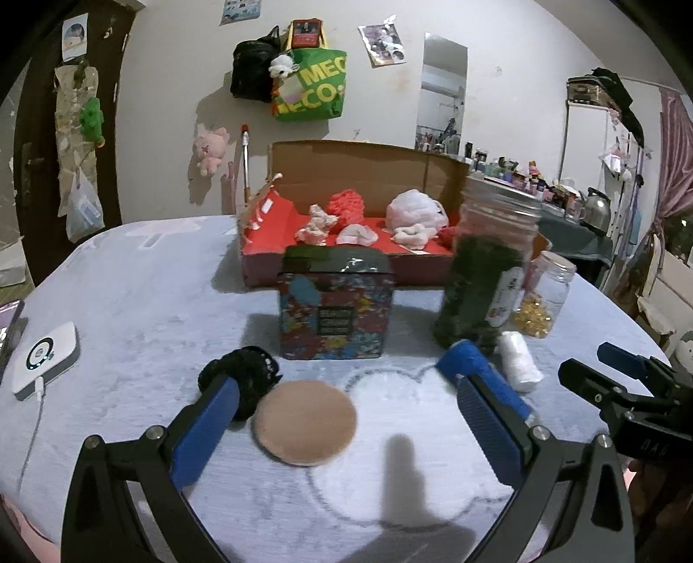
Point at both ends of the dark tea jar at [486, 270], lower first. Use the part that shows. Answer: [460, 353] and [503, 184]
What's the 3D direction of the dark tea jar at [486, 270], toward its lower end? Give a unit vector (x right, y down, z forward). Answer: [-0.06, 0.91, 0.41]
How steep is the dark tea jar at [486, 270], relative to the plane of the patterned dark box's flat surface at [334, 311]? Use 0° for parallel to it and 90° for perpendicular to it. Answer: 3°
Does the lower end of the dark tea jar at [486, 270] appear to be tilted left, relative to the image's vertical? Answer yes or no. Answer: Yes
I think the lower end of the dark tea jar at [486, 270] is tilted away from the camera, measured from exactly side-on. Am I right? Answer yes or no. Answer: Yes
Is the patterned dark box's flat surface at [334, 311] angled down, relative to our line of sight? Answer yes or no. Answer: Yes
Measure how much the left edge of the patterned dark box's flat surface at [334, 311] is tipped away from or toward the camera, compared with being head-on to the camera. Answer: 5° toward
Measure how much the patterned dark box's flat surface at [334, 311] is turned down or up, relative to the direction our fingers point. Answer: 16° down
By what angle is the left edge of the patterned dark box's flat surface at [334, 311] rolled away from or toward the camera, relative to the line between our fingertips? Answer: 6° toward
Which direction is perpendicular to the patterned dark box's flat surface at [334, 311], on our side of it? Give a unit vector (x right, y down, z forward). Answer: [0.11, 0.46, -0.88]
